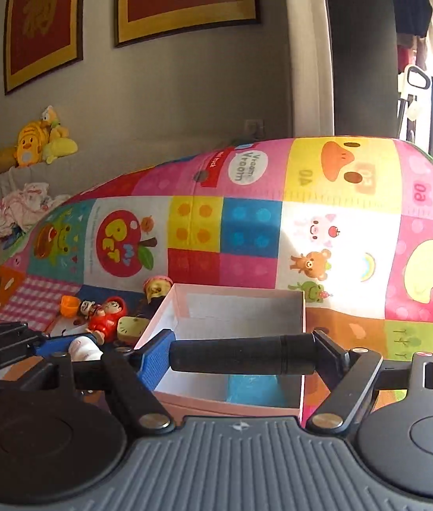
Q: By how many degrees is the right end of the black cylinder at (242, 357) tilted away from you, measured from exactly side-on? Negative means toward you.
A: -7
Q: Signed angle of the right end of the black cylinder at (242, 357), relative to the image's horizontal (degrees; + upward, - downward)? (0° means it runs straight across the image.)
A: 1
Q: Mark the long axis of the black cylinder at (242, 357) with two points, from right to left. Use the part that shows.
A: (315, 354) and (169, 357)
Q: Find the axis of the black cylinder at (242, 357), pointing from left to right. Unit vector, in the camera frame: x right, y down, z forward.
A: (0.98, -0.06, -0.19)
